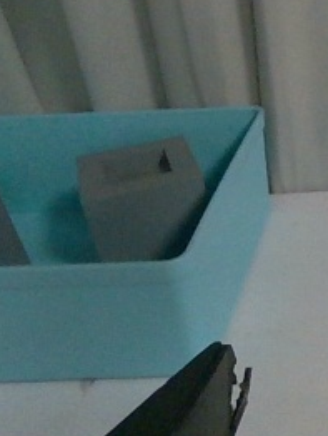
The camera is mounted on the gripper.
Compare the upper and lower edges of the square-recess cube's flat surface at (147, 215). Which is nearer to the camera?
Upper.
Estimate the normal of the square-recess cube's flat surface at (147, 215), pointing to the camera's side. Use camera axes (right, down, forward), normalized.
(0.17, 0.46, -0.87)
